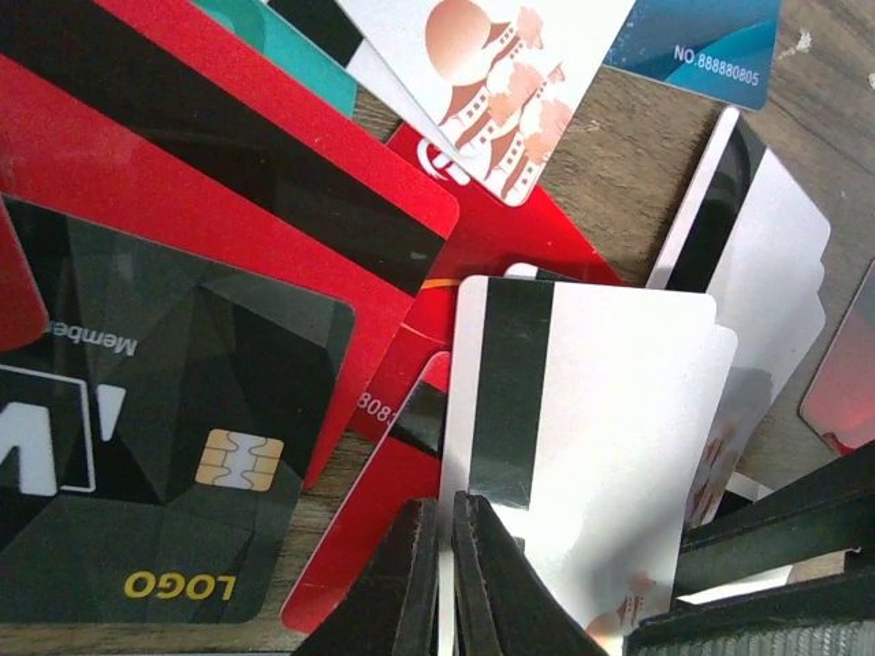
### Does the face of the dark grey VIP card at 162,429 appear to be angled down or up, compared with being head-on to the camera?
down

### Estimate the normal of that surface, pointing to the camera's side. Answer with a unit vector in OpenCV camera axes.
[0.44, 0.17, -0.88]

